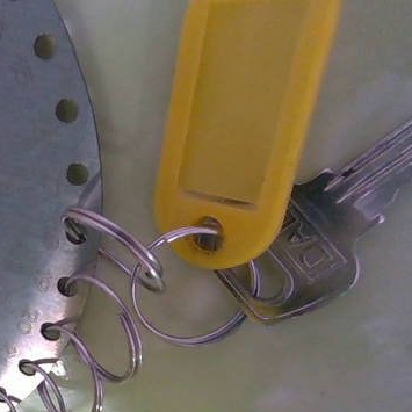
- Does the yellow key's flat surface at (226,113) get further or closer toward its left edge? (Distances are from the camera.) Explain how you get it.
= Normal (right, down, forward): [-0.25, 0.14, -0.96]
Result: further
